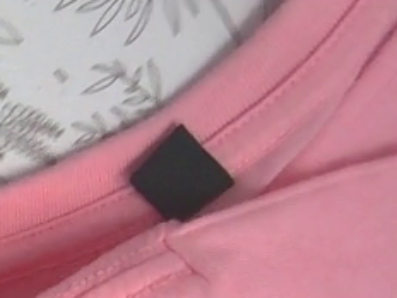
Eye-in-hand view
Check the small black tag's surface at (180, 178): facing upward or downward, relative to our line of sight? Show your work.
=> Normal (right, down, forward): x=0.48, y=0.19, z=-0.86
Result: downward
